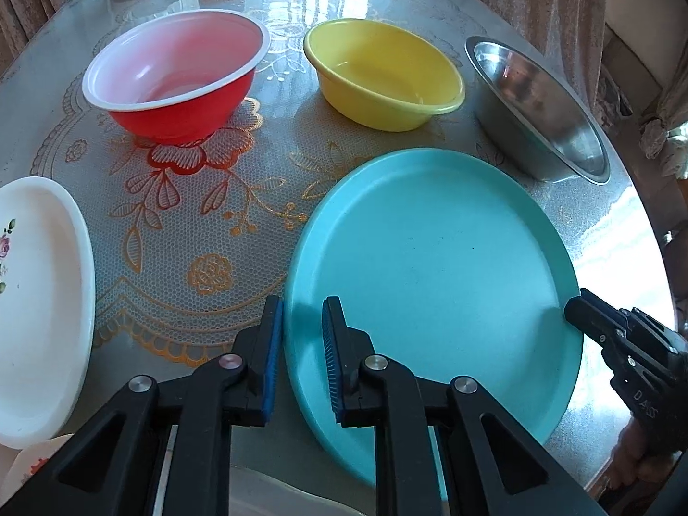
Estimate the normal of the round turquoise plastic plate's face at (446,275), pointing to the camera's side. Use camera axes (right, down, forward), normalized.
(0.22, -0.32, -0.92)
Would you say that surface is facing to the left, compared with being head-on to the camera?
no
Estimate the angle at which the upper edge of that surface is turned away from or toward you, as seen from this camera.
away by 19°
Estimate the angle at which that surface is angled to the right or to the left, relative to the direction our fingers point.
right by 5°
